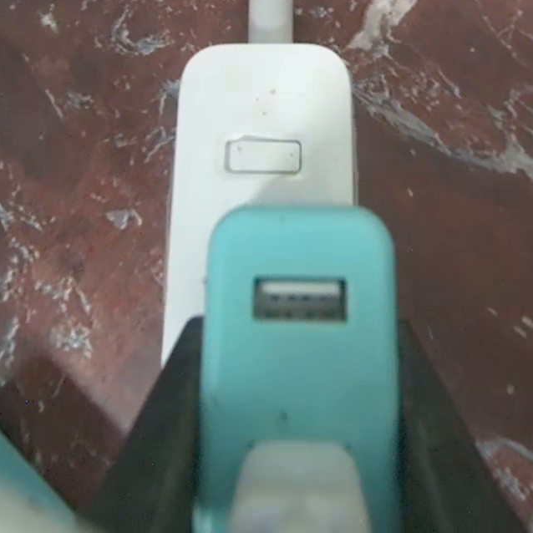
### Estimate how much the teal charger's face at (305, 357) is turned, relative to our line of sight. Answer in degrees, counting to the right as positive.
0

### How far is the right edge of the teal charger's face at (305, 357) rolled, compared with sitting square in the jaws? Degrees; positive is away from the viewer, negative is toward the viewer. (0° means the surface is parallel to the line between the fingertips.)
-1

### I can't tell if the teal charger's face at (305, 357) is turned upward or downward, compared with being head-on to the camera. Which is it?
downward

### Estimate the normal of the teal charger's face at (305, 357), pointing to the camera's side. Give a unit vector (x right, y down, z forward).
[-0.06, 0.07, -1.00]

